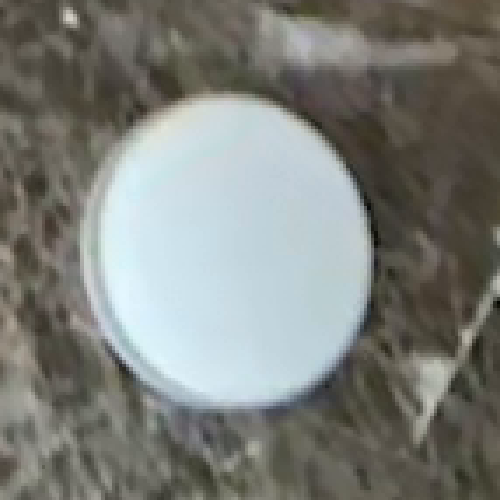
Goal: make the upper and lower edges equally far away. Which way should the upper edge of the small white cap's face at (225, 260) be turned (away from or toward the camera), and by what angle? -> turn it toward the camera by 3 degrees
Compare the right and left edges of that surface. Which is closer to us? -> the left edge
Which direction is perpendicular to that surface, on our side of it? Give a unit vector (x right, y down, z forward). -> (0.16, -0.05, -0.99)
